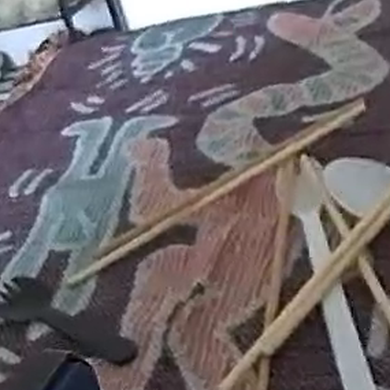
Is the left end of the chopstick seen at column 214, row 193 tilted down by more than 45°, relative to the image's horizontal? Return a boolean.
False
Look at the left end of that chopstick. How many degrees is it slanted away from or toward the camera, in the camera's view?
9° toward.
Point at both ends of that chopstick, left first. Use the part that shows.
column 64, row 282 and column 366, row 104
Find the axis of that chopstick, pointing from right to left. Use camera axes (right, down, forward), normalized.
(-0.86, 0.50, -0.13)
